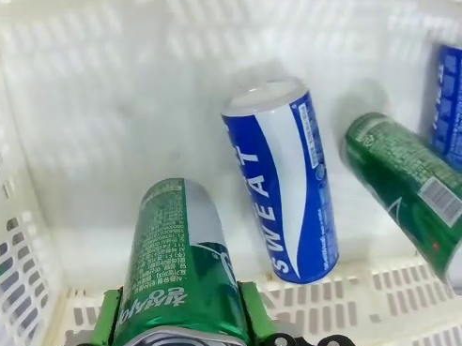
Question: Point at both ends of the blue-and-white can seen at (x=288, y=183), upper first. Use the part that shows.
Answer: (x=262, y=84) and (x=306, y=283)

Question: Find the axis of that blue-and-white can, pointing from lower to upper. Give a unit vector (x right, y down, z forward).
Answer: (-0.28, -0.85, -0.45)

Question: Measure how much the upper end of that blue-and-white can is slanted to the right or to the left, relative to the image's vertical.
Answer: To the left by 13°

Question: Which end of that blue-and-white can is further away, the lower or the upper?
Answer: The lower end

